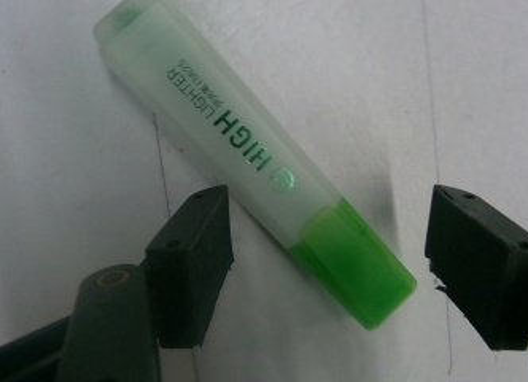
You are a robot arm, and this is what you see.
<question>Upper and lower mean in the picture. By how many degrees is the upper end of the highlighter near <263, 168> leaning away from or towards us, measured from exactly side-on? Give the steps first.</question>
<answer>Ends: upper <113, 8>; lower <394, 309>
Axis, lower to upper (right, down, forward): (-0.68, -0.72, -0.11)
Result: 5 degrees towards</answer>
